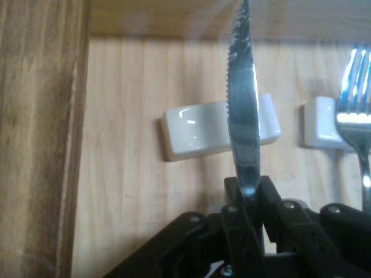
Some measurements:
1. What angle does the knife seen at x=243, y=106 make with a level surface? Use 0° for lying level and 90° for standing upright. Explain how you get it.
Ends: upper x=238, y=1; lower x=248, y=207
Axis, lower to upper (right, down, forward): x=-0.08, y=-0.98, z=-0.17
Up: x=0.05, y=-0.31, z=-0.95
Result: 28 degrees
